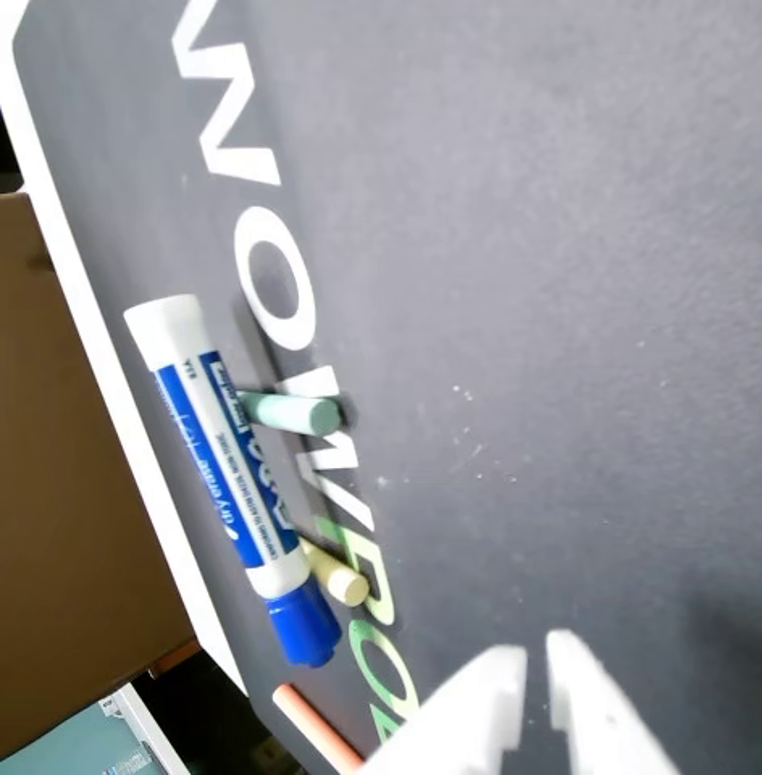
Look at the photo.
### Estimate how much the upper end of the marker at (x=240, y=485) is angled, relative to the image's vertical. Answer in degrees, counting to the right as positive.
-24

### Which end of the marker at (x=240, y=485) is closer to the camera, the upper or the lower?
The upper end

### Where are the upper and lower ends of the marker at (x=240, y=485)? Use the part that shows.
(x=156, y=300) and (x=321, y=665)

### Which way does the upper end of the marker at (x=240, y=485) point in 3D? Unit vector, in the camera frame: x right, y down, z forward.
x=-0.34, y=-0.93, z=-0.12

